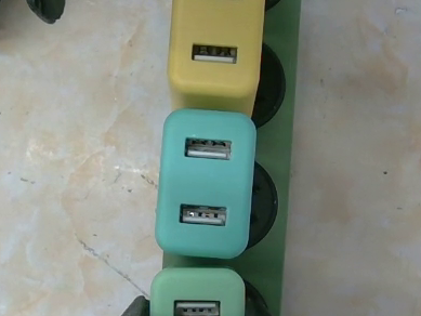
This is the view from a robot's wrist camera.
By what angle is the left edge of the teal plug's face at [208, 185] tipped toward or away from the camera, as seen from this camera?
0 deg
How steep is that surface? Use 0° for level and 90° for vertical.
3 deg
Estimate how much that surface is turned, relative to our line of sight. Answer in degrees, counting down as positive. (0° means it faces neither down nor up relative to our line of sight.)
-9
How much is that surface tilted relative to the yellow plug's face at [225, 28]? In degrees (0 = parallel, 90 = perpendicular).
2 deg
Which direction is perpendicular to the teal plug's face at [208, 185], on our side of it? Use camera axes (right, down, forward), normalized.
(0.01, -0.21, -0.98)
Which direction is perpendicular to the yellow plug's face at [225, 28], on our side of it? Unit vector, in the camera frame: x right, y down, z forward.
(0.03, -0.19, -0.98)
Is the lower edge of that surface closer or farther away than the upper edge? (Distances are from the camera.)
Closer
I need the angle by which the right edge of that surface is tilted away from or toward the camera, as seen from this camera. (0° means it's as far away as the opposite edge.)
4 deg away
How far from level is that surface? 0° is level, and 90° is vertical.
4 deg
